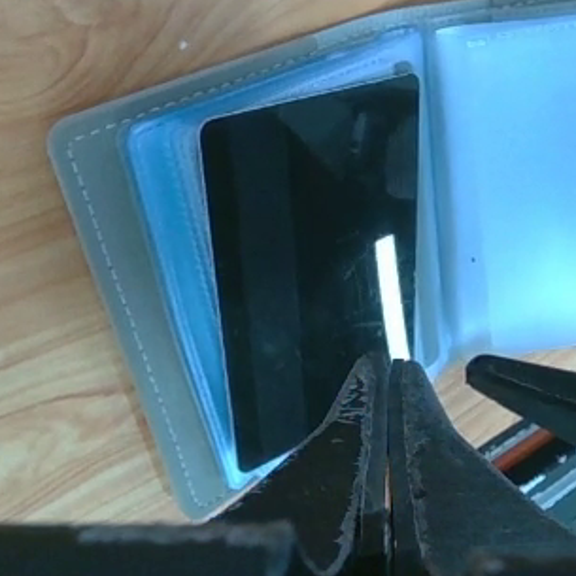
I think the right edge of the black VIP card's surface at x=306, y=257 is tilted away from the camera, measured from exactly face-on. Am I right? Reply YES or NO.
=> YES
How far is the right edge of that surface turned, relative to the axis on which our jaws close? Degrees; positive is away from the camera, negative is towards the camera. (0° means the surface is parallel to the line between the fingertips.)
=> 38
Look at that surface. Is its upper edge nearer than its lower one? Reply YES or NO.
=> YES
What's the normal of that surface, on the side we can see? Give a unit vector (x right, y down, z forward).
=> (0.53, 0.37, -0.76)
